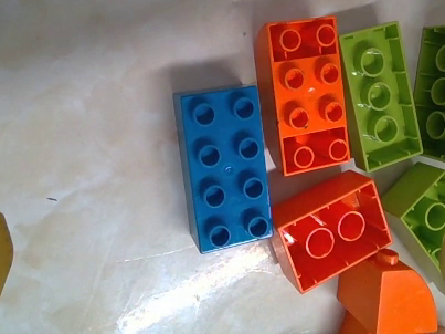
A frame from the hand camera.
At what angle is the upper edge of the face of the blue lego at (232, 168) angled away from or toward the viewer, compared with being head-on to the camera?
Toward by 13°.
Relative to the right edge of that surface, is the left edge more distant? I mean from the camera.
No.
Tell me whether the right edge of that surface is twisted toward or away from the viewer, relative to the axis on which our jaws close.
Away.
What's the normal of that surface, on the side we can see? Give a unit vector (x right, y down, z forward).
(0.25, 0.21, -0.94)
